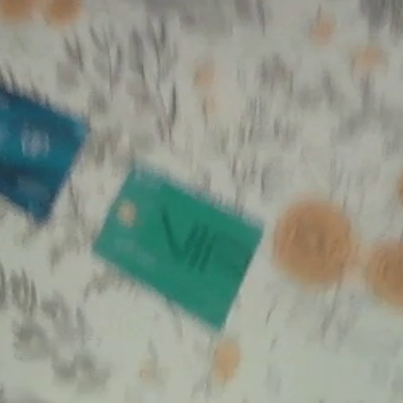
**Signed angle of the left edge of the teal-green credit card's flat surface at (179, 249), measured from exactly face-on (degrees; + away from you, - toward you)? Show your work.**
Normal (right, down, forward): x=-0.44, y=-0.16, z=-0.88
Result: 28

